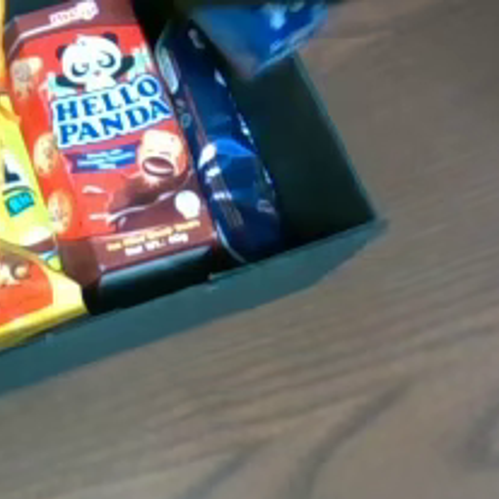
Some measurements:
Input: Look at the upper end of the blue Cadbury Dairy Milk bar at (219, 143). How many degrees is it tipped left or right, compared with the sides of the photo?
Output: 21° left
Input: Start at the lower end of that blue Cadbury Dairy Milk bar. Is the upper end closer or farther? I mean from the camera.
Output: farther
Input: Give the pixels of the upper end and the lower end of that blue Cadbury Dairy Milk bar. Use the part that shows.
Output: (173, 24) and (263, 256)
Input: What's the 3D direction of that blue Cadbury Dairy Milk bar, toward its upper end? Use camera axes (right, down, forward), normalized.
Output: [-0.35, -0.90, 0.26]
